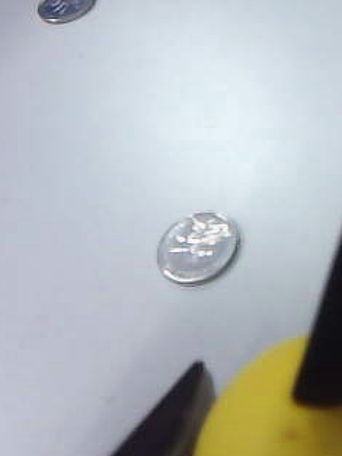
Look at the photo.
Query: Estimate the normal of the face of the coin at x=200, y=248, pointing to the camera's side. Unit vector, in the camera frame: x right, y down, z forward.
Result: [-0.36, -0.54, -0.76]
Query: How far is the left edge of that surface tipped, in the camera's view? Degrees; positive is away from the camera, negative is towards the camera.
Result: 23
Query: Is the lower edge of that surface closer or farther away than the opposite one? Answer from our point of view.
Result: closer
